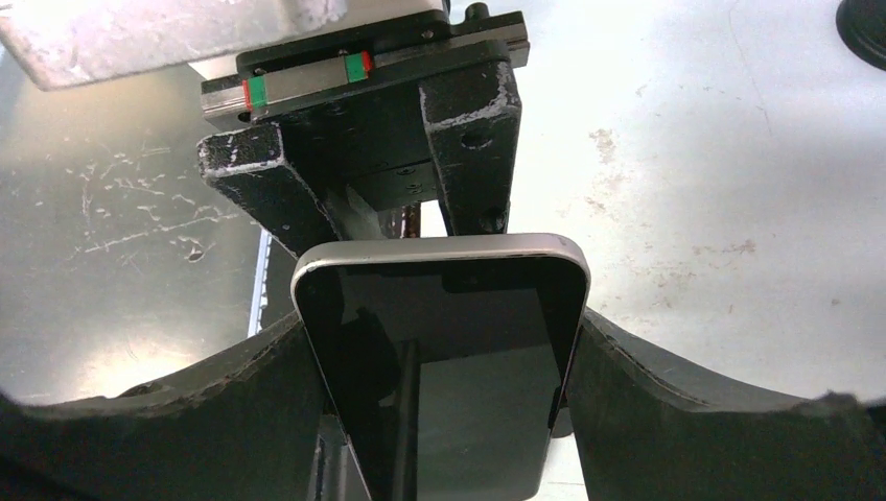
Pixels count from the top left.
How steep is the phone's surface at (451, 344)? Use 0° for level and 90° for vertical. 60 degrees
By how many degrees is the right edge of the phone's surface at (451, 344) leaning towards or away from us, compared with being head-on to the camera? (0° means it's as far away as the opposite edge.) 4 degrees away from us
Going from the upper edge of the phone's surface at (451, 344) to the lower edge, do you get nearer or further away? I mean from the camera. Further away
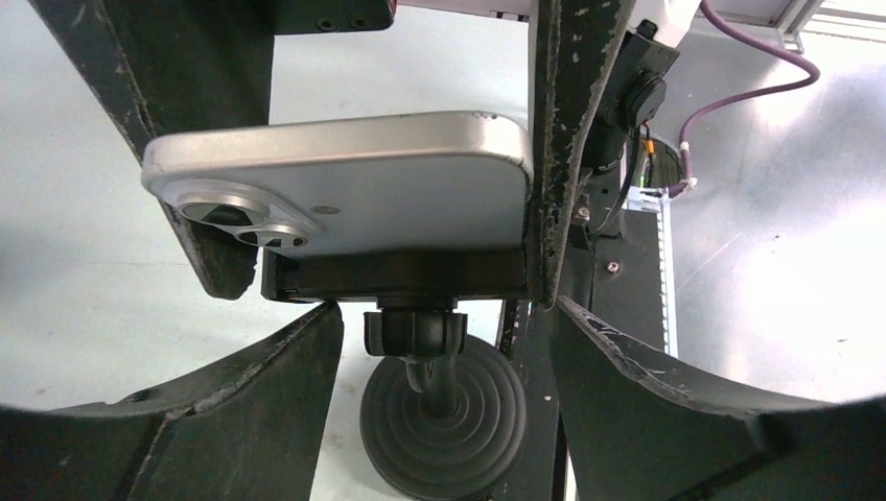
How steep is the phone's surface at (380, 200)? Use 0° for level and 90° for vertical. 75 degrees
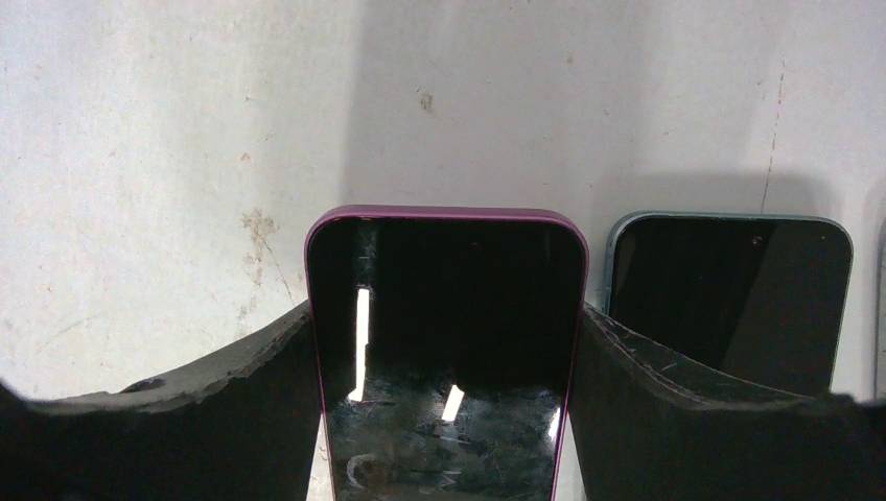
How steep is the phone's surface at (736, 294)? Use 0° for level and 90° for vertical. 1 degree
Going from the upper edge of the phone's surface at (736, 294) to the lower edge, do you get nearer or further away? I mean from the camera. Further away
